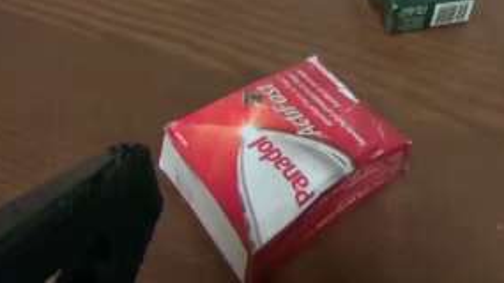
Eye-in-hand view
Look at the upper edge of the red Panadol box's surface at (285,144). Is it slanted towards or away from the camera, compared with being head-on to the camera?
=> away from the camera
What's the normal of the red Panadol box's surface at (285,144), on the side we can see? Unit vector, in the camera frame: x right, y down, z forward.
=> x=-0.03, y=-0.64, z=-0.77
